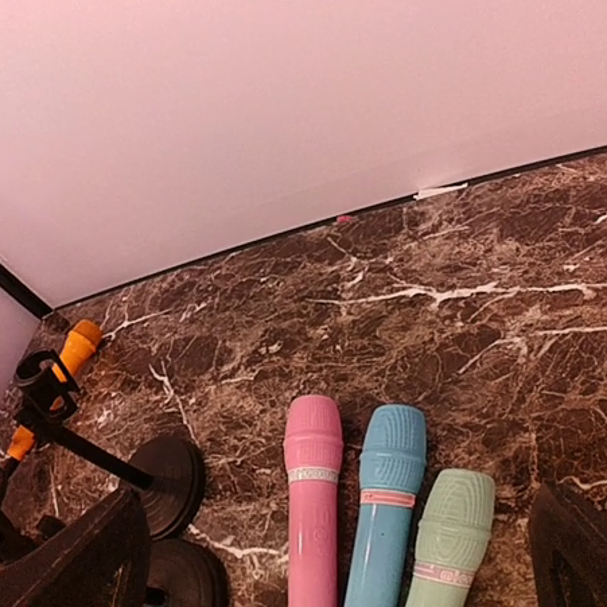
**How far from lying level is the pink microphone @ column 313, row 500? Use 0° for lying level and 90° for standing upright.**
5 degrees

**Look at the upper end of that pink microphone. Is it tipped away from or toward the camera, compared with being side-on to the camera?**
away

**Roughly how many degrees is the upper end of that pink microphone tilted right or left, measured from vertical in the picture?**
right by 1 degree

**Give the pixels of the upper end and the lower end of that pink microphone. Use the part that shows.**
column 315, row 395 and column 311, row 606

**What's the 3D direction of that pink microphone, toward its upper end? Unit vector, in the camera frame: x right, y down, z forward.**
[0.04, -0.82, 0.58]

